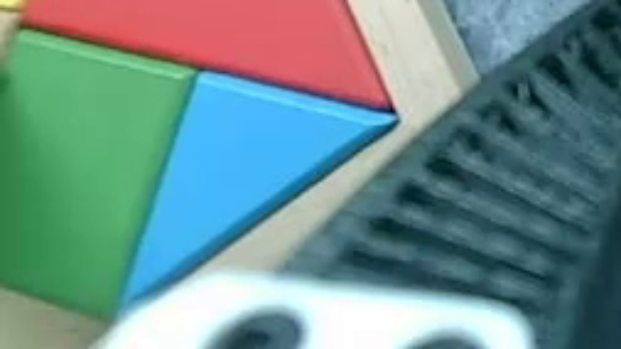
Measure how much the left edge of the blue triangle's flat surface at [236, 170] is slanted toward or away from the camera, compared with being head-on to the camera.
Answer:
38 degrees away.
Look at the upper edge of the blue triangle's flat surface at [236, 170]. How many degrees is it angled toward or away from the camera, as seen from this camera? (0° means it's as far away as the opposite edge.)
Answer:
2 degrees away.
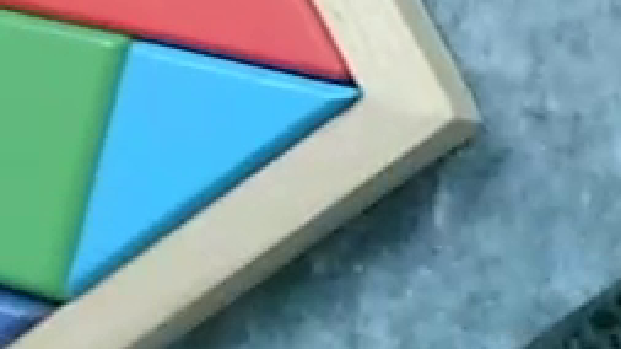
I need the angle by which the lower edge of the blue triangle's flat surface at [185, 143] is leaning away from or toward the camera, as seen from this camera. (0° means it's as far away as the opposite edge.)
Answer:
5 degrees toward.
